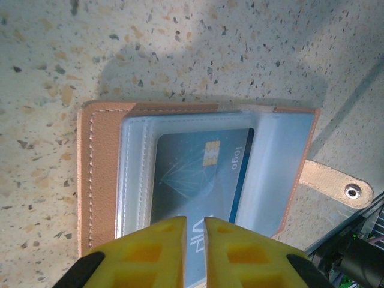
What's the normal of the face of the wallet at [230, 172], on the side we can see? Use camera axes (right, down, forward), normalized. (0.63, 0.31, -0.71)
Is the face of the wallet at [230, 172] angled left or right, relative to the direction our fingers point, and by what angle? right by 40°
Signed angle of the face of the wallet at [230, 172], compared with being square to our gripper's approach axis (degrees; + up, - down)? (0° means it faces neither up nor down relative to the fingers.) 3
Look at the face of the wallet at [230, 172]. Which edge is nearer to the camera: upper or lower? upper
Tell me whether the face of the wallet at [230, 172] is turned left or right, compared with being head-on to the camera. right
